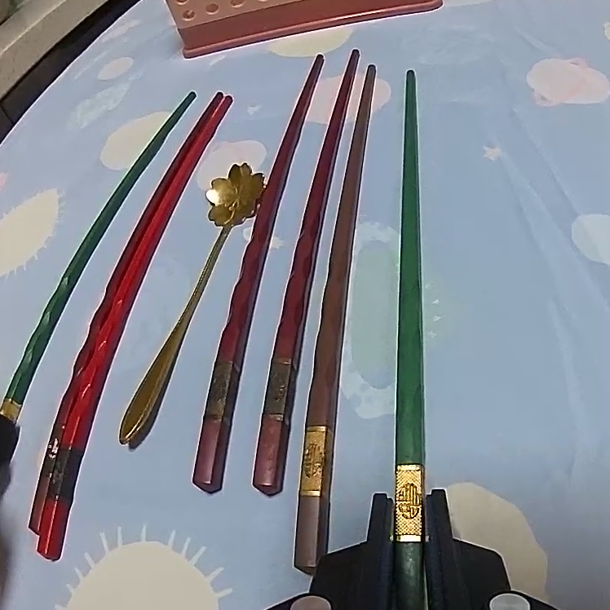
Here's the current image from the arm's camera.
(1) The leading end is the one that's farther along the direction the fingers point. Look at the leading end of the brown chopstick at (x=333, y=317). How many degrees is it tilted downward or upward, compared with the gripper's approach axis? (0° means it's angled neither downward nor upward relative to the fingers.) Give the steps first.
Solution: Ends: upper (x=372, y=65); lower (x=309, y=573)
Axis, lower to upper (right, down, forward): (0.13, -0.81, 0.57)
Fingers: (0.20, -0.10, 0.97)
Result: 48 degrees upward
